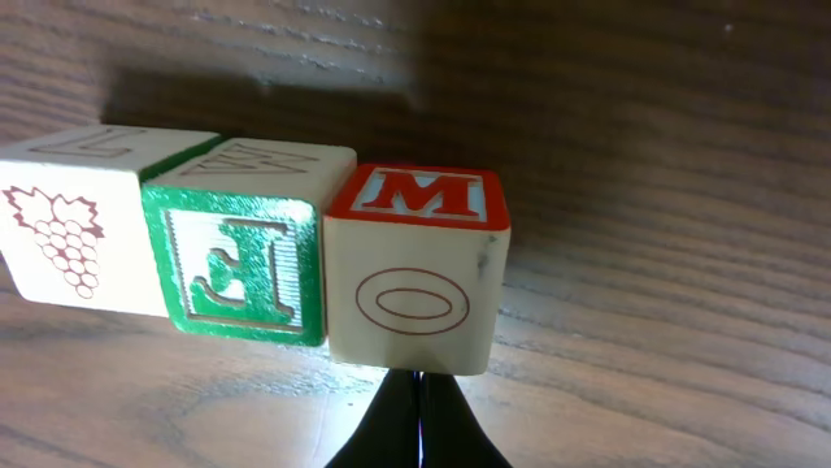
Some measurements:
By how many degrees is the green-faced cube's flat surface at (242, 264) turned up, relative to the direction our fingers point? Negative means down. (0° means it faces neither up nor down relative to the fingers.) 2
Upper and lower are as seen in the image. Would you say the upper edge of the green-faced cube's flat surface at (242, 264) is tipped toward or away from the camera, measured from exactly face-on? Toward.
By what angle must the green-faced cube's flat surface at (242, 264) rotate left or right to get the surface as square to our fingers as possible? Turn it 4° right.
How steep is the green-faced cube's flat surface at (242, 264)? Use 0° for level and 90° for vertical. 3°.
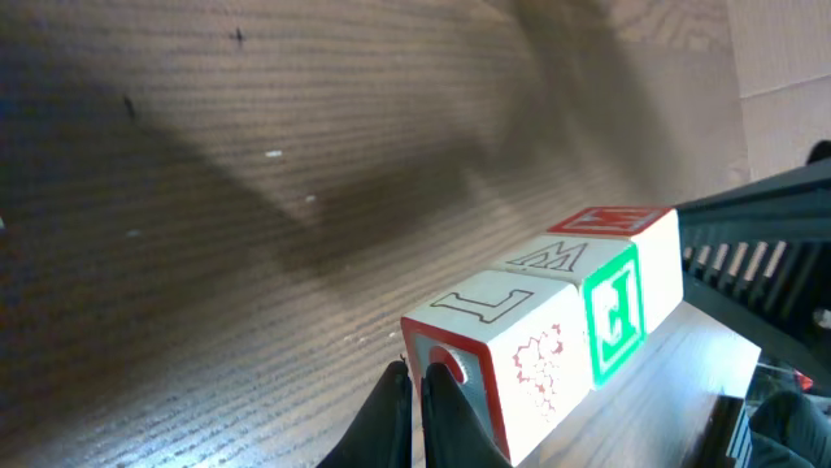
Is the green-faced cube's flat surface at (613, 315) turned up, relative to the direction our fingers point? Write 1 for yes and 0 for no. 1
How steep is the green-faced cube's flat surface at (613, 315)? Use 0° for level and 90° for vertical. 6°.
